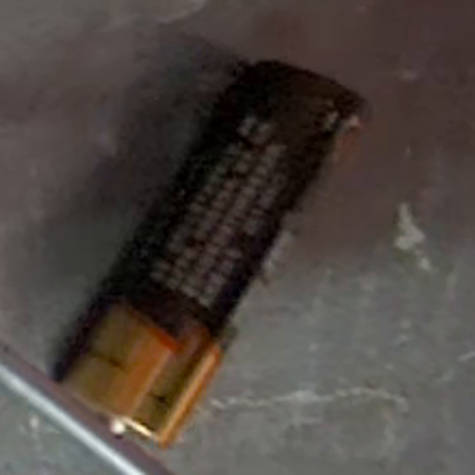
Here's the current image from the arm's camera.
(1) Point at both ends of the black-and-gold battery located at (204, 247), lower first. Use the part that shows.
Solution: (109, 422) and (302, 68)
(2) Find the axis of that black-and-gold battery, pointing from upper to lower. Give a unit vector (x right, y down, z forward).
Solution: (-0.44, 0.89, -0.15)
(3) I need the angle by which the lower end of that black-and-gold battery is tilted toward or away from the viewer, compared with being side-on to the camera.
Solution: 8 deg toward
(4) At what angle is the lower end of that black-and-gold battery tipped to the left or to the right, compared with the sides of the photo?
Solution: 29 deg left
